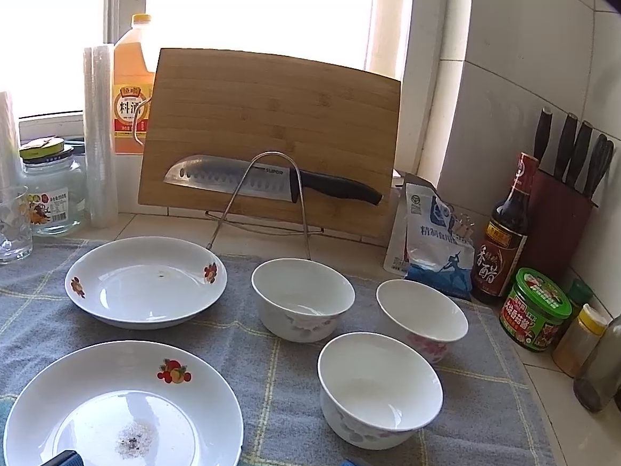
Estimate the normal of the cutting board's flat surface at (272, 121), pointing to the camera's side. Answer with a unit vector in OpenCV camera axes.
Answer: [0.12, 0.01, -0.99]
